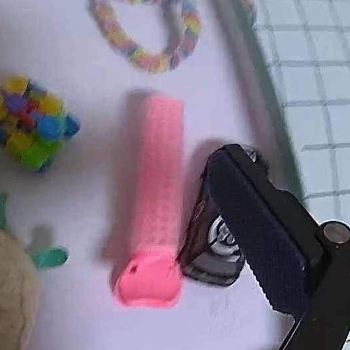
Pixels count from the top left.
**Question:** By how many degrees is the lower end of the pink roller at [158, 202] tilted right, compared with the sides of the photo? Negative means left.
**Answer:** -5

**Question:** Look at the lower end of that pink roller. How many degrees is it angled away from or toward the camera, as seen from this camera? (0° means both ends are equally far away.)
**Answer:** Toward by 19°

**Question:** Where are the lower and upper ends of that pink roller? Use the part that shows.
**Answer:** [145, 307] and [164, 95]

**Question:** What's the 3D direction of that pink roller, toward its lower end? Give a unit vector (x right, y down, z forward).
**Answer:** x=-0.02, y=0.93, z=-0.37

